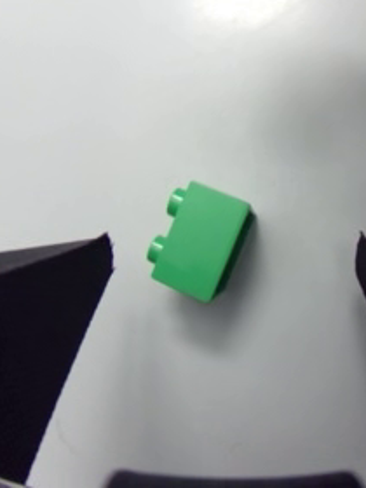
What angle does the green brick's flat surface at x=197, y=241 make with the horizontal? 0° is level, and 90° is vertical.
1 degree
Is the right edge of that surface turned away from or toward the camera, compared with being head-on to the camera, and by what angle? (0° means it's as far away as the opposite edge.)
10 degrees toward
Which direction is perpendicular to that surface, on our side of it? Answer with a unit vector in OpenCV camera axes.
(-0.22, -0.02, -0.98)
